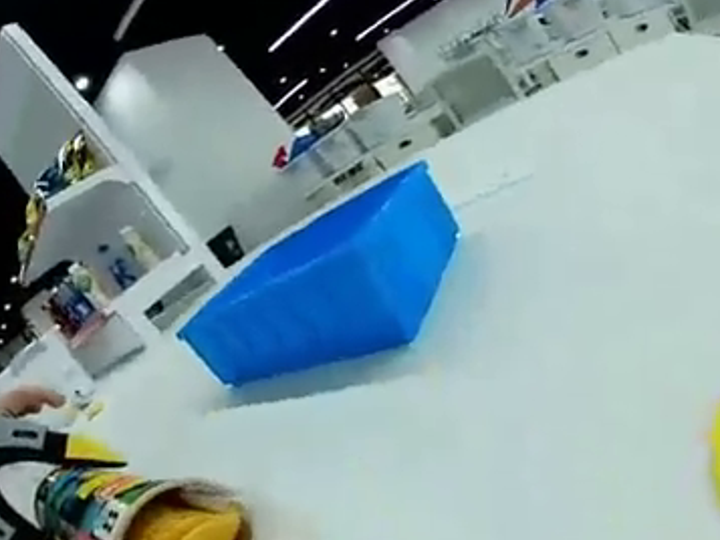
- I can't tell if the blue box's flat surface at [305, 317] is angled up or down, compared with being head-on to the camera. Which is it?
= down
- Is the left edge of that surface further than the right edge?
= yes
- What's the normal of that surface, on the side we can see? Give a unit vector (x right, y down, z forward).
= x=-0.33, y=0.56, z=-0.76
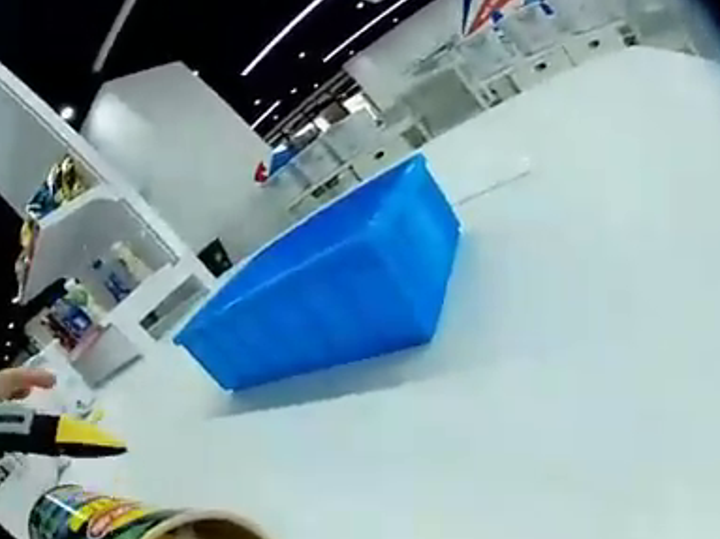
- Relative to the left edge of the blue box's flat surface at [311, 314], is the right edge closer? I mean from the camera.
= yes
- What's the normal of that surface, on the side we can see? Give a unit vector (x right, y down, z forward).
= x=-0.28, y=0.56, z=-0.78
